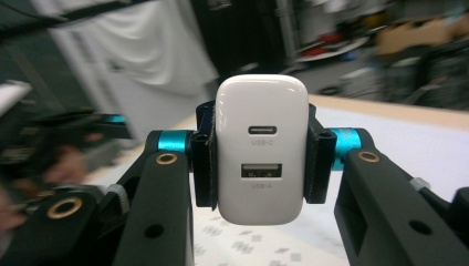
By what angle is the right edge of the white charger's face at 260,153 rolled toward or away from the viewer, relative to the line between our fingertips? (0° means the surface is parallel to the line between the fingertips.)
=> 3° toward the viewer
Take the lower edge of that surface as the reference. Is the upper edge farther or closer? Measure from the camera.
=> closer
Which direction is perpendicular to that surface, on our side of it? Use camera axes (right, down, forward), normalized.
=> x=-0.04, y=0.16, z=-0.99
